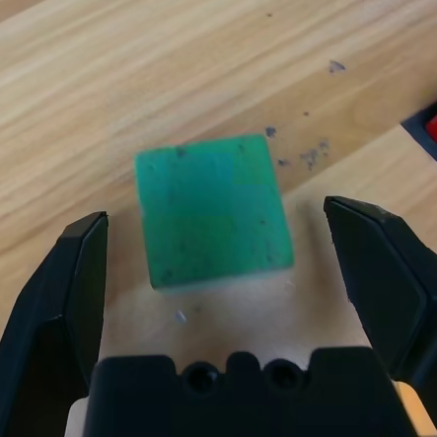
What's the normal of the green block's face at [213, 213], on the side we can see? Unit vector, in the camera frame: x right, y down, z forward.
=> x=0.03, y=-0.25, z=-0.97
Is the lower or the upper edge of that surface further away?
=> upper
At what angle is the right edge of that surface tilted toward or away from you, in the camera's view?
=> 1 deg away
